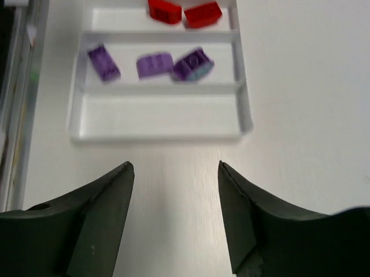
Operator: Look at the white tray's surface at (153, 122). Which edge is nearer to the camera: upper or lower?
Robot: lower
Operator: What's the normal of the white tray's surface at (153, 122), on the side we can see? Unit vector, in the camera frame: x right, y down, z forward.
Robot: x=0.04, y=-0.26, z=-0.96
